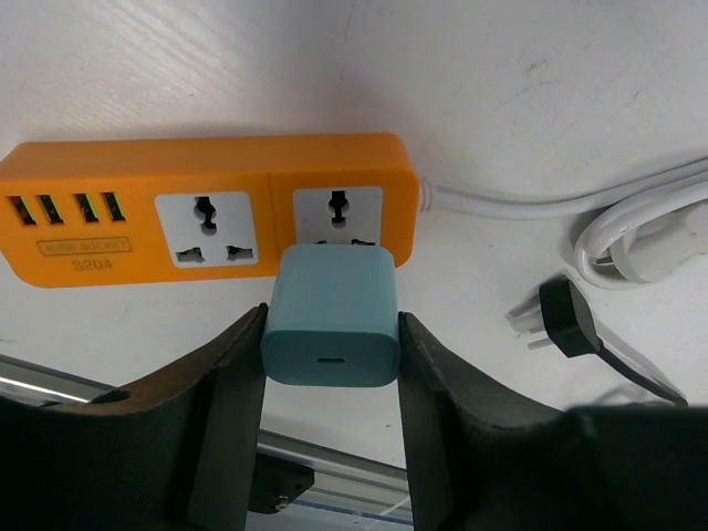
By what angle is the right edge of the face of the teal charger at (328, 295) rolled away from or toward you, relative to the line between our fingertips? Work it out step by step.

Normal (right, down, forward): [0.03, -0.78, -0.62]
Line between the fingertips: [1.00, 0.01, 0.00]
Result: Away by 1°

